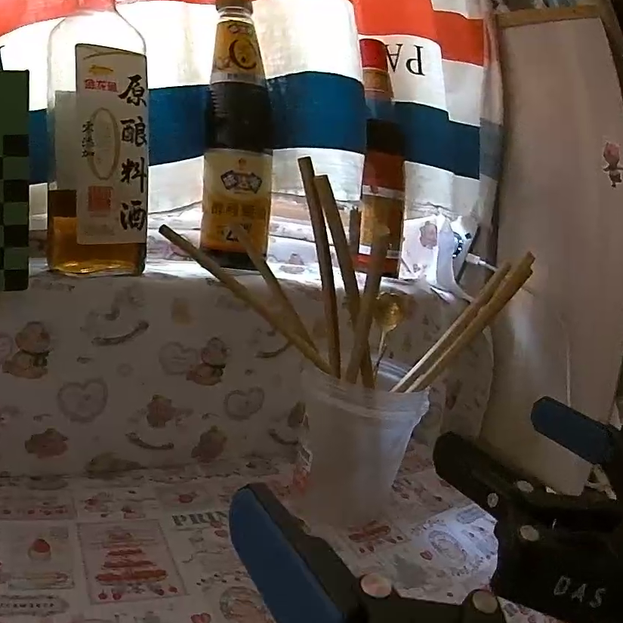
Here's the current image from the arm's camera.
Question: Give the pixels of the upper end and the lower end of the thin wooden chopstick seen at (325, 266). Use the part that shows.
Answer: (302, 156) and (336, 378)

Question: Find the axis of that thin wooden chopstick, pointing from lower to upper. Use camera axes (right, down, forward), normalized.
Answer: [-0.12, -0.88, -0.47]

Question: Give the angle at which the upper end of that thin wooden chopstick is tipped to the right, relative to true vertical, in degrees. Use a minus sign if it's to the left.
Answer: -14

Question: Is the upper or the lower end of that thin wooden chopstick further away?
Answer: the lower end

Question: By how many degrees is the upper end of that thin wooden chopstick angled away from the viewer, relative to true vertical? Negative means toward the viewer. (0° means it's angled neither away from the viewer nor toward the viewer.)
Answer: -20

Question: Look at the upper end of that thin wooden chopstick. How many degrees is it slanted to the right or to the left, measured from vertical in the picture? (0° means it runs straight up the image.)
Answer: to the left by 9 deg

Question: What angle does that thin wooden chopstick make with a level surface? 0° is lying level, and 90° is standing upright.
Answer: 66 deg

